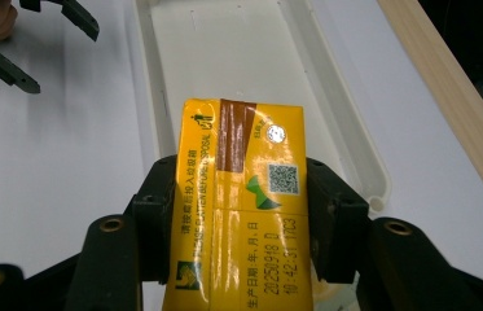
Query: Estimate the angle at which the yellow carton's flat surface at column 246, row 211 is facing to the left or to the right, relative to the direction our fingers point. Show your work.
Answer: Normal (right, down, forward): (0.10, -0.36, -0.93)
Fingers: (-0.11, -0.31, 0.94)
Result: 1 degree left
